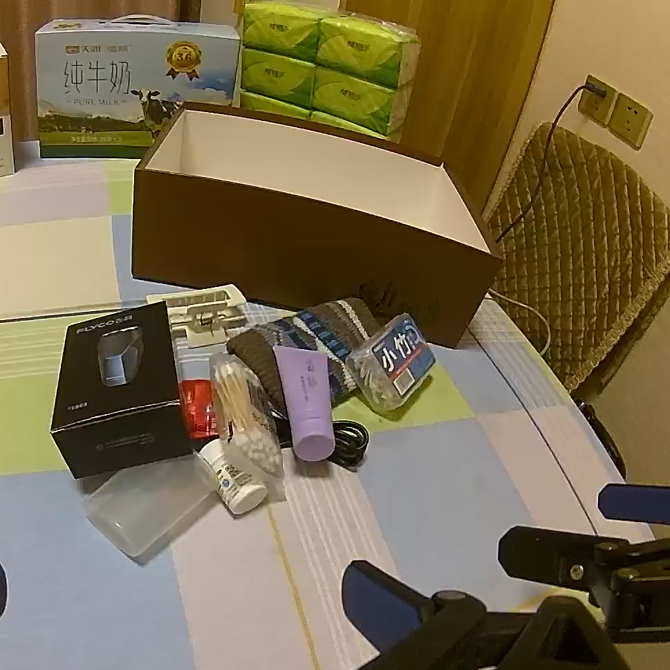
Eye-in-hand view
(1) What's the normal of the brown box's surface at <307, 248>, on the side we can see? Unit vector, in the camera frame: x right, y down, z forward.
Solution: (0.01, 0.64, -0.77)
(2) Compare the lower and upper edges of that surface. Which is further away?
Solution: the lower edge
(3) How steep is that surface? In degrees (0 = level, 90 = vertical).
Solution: 90°
